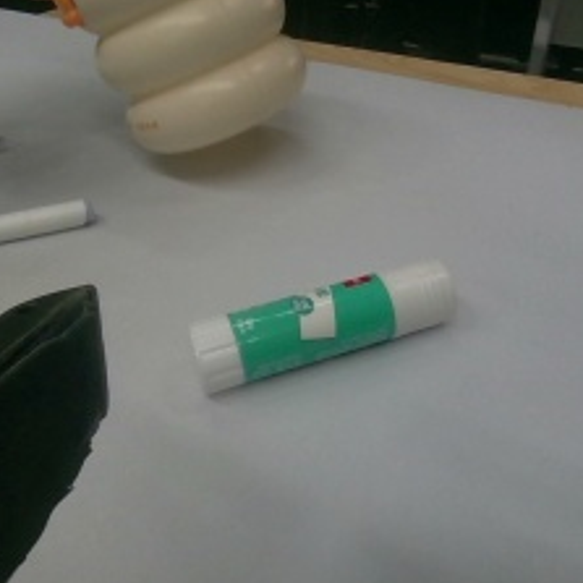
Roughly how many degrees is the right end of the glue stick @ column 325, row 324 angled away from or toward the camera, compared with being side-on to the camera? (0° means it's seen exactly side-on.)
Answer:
Away from the camera by 16°.
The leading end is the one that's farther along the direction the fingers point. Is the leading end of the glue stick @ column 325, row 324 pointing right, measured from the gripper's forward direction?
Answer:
Yep.
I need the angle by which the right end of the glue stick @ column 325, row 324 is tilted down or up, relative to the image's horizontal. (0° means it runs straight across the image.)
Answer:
Up by 16°.
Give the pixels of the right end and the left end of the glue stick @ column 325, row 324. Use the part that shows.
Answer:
column 454, row 288 and column 196, row 360
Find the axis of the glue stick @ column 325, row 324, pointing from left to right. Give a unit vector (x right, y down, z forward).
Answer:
(0.95, -0.25, 0.21)
